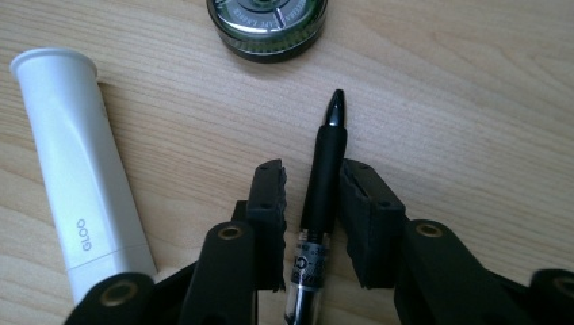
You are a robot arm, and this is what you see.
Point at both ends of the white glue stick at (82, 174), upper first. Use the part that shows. (46, 48) and (115, 290)
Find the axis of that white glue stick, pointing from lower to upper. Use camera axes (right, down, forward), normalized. [-0.37, -0.92, 0.15]
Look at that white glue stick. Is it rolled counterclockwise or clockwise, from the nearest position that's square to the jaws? CCW
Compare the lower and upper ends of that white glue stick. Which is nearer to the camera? lower
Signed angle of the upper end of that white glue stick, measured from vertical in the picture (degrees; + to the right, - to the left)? -16
